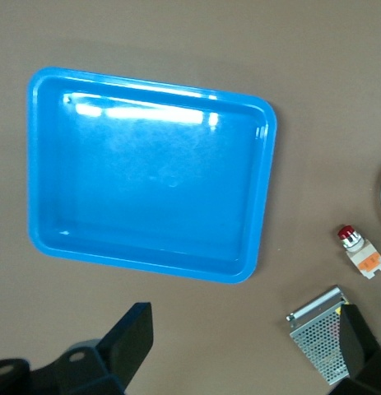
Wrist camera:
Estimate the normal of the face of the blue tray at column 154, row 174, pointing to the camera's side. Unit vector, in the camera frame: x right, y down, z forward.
(-0.24, 0.19, -0.95)
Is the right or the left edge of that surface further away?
left
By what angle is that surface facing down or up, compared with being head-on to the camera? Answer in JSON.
{"direction": "down", "degrees": 8}
